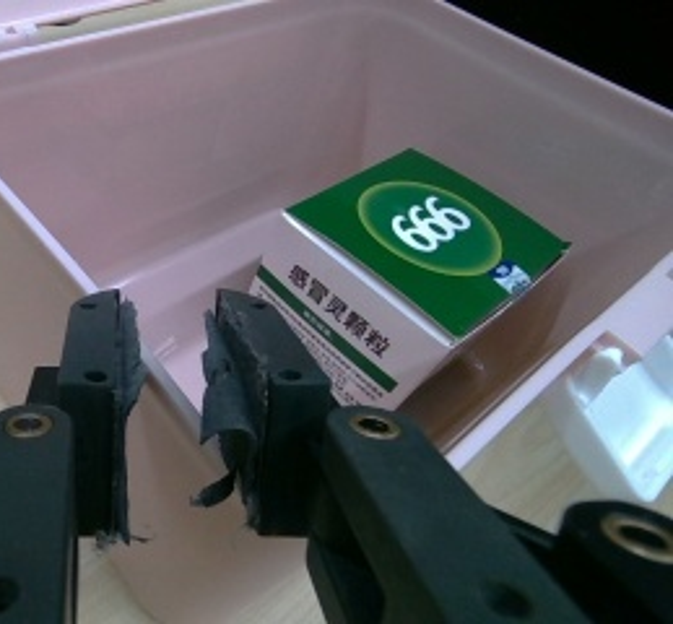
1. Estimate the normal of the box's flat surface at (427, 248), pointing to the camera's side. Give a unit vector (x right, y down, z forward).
x=0.36, y=-0.61, z=-0.71
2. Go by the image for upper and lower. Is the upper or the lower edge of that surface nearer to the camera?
the lower edge
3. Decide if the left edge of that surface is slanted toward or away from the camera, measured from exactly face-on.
toward the camera
